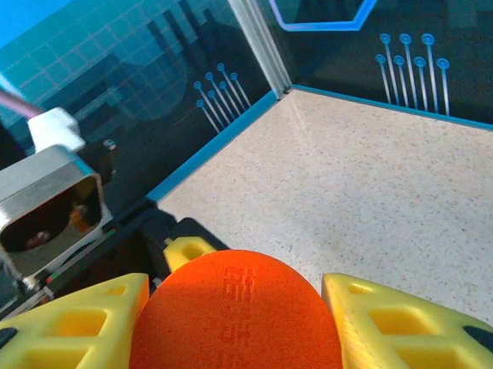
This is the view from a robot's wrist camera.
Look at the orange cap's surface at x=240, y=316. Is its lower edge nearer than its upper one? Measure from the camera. yes
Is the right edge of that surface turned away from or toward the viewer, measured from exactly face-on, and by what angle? 2° away
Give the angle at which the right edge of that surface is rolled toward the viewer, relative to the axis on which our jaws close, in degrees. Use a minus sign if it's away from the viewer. -2
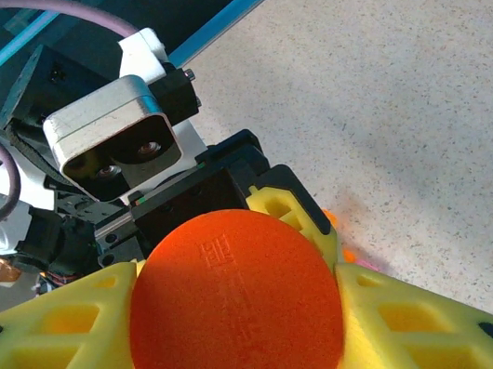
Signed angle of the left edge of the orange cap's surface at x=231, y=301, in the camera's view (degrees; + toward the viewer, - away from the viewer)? -3
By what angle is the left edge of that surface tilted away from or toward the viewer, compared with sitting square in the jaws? 2° away
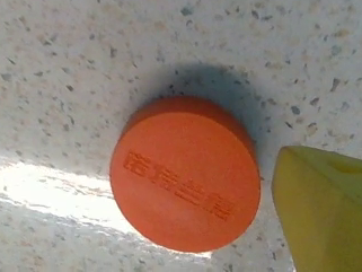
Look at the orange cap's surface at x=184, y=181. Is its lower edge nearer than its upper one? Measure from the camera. no
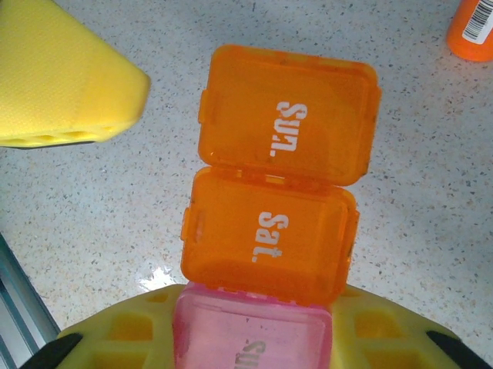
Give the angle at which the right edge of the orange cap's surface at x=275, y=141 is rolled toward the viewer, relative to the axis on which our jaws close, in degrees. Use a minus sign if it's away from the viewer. 4
